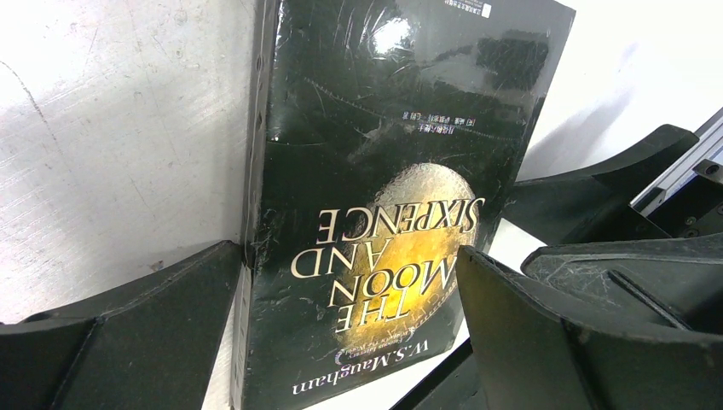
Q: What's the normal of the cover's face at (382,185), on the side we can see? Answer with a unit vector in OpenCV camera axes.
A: [0.52, 0.40, -0.75]
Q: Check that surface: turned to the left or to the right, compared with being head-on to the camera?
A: to the right
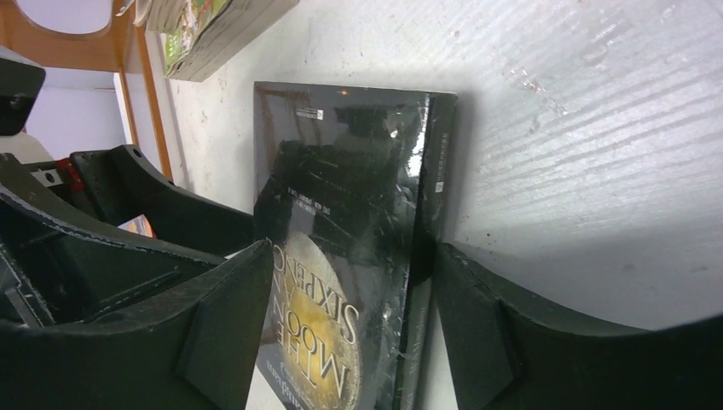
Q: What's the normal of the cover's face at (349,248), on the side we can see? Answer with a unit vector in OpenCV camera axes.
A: [-0.77, 0.10, -0.63]
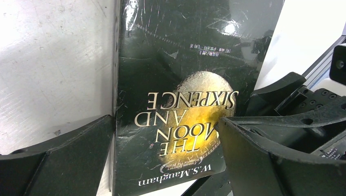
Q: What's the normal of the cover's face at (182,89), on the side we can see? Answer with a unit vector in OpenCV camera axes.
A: [0.43, 0.38, -0.82]
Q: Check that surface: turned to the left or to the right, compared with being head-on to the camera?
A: to the right
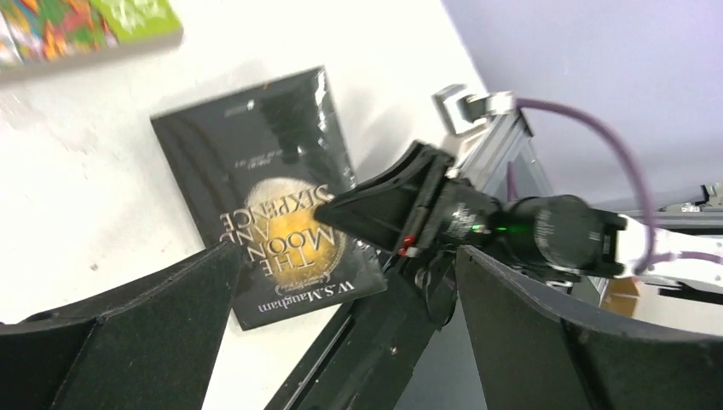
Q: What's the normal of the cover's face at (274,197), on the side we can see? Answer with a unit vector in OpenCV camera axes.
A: [0.16, 0.22, -0.96]
